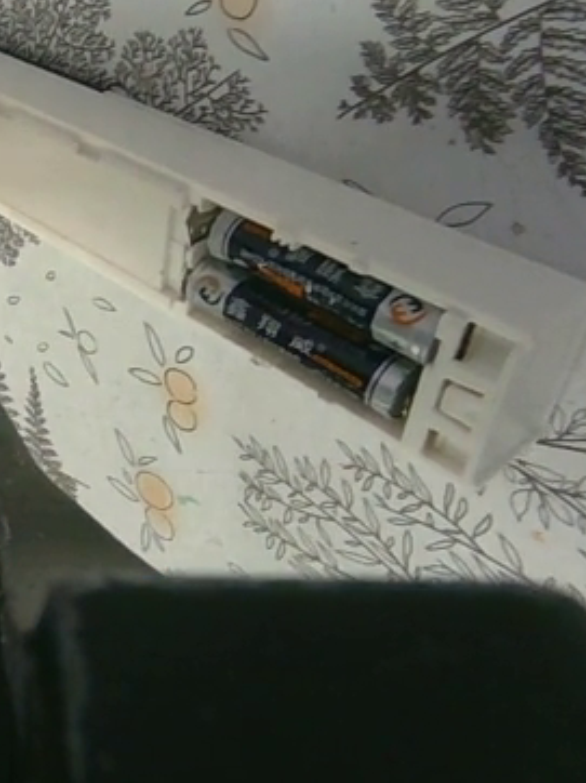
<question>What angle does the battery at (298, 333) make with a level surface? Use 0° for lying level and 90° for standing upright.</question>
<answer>1°.</answer>
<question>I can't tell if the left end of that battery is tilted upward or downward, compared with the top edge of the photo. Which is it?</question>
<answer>Up.</answer>
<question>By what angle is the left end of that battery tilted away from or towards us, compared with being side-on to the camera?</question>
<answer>Away by 25°.</answer>
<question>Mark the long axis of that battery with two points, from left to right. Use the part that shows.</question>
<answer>(193, 269) and (412, 402)</answer>
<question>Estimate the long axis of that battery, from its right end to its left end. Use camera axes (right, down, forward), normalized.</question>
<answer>[-0.76, -0.52, 0.39]</answer>
